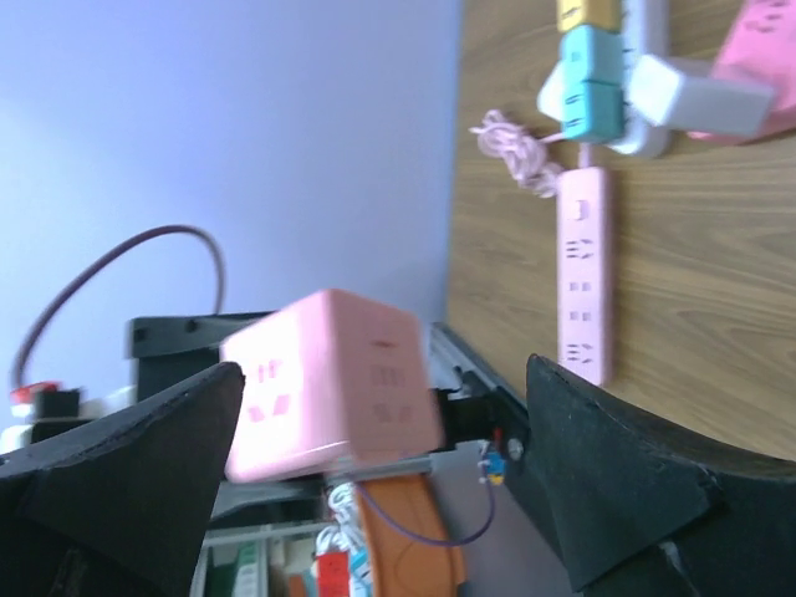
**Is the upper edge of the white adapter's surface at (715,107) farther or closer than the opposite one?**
Closer

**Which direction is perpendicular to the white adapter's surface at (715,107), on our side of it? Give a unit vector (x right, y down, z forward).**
[-0.03, 0.72, -0.69]

